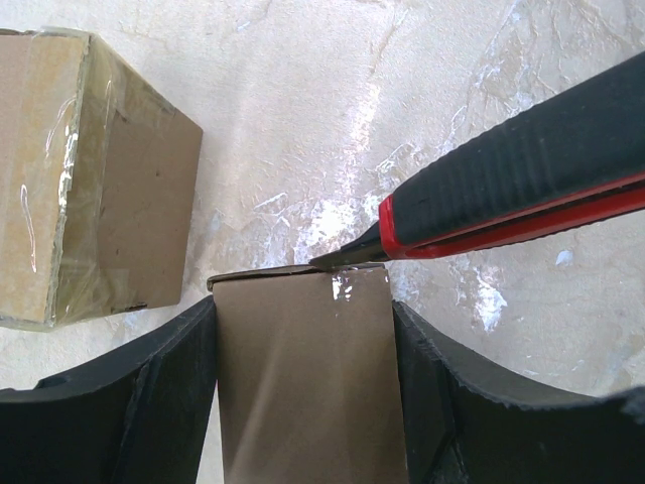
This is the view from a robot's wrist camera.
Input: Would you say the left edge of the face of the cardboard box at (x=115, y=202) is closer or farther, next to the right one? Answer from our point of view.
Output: closer
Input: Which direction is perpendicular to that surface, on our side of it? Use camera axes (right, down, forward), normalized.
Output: (0.99, 0.09, -0.12)
